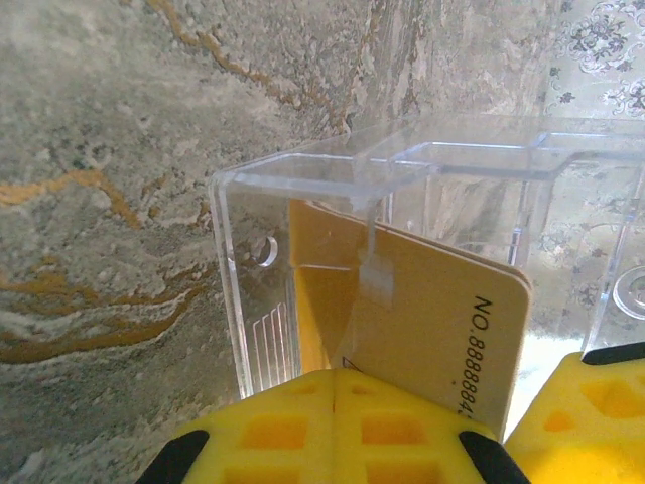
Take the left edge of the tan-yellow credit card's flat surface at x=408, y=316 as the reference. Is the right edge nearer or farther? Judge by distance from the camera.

Nearer

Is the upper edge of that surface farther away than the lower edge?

No

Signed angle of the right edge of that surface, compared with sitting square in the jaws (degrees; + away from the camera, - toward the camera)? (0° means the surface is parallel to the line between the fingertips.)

-42

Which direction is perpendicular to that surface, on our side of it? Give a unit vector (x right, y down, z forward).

[-0.68, 0.23, -0.69]

